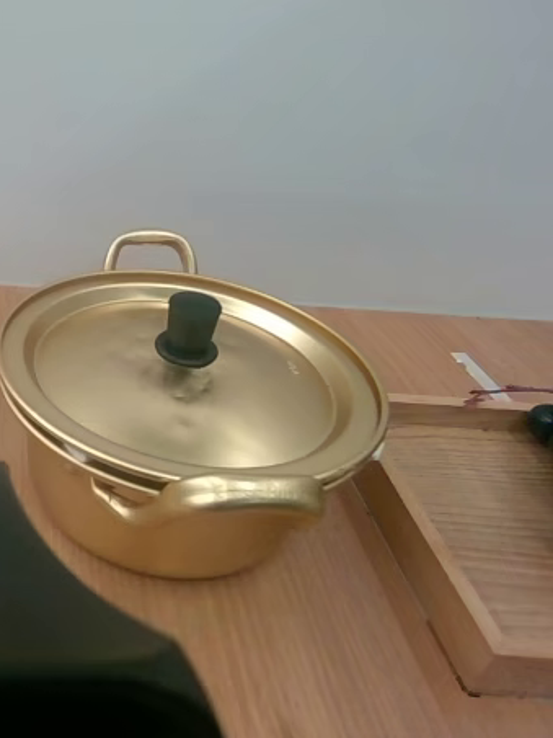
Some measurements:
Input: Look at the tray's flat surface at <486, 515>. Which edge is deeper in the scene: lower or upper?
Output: the upper edge
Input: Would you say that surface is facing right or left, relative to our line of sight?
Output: right
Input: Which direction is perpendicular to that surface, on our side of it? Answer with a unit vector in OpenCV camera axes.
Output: (0.25, -0.83, -0.51)
